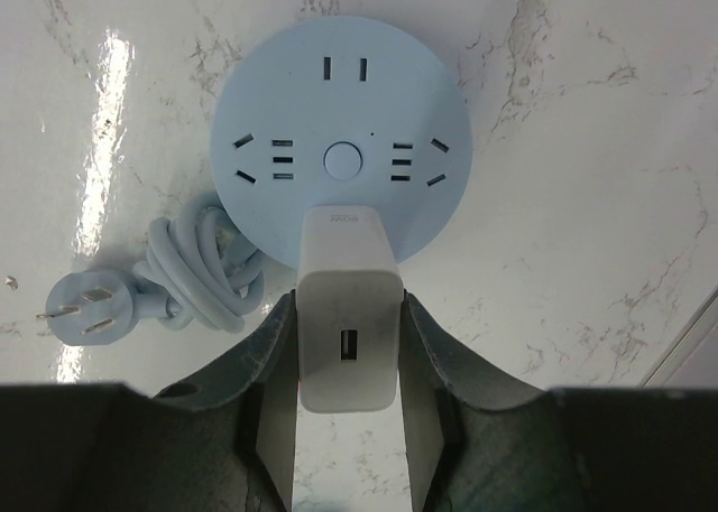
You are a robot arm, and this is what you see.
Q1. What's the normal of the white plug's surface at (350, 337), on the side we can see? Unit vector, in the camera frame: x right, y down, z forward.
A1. (0.09, 0.30, -0.95)

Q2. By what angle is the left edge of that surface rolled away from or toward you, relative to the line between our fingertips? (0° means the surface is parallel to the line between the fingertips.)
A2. toward me by 5°

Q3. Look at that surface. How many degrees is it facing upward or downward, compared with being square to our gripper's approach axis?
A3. upward by 33°

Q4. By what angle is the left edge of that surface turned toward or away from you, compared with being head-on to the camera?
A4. toward me by 5°

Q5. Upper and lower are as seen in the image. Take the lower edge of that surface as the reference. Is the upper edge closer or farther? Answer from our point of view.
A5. closer

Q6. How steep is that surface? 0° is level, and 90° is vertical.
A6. 8°

